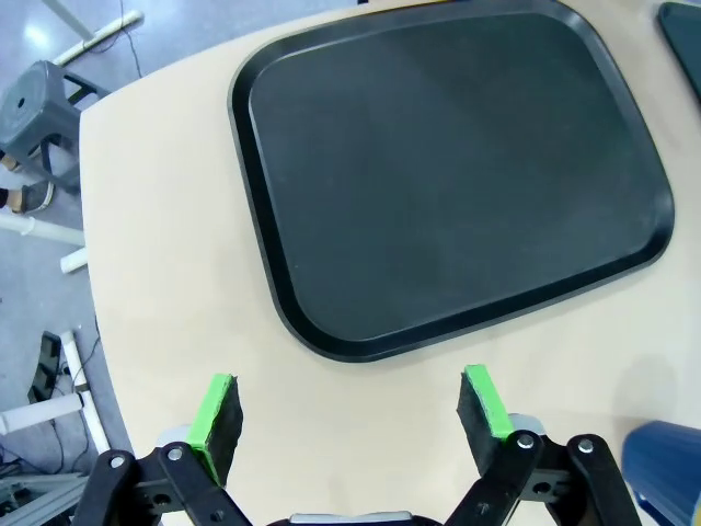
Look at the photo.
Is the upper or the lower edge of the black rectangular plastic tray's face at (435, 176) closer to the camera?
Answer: lower
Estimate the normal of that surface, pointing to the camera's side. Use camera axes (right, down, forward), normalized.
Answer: [-0.05, -0.10, -0.99]
